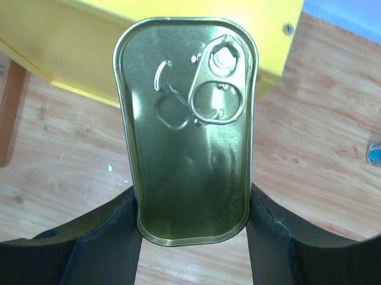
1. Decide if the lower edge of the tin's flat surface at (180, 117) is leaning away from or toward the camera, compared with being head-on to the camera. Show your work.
Normal (right, down, forward): [0.03, 0.25, -0.97]
Result: away
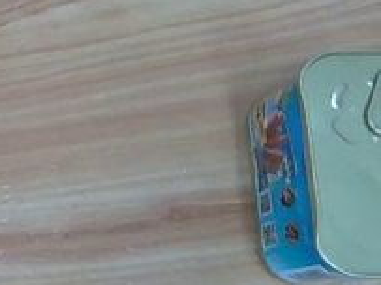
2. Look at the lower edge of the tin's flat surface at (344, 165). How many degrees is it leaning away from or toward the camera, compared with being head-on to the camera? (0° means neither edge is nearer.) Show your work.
Normal (right, down, forward): [0.37, -0.29, -0.88]
Result: toward by 17 deg
